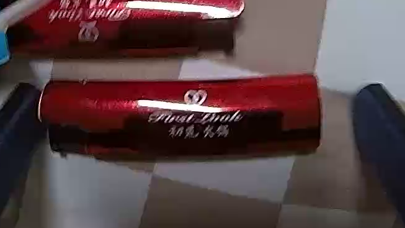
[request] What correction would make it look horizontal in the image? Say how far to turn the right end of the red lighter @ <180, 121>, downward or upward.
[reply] 0°.
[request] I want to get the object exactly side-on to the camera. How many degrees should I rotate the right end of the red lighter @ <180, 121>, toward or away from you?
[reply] Turn it 4° away from me.
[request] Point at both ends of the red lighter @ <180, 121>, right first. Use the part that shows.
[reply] <320, 113> and <39, 115>
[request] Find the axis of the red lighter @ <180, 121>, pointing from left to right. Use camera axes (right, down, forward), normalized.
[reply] x=1.00, y=-0.02, z=-0.01
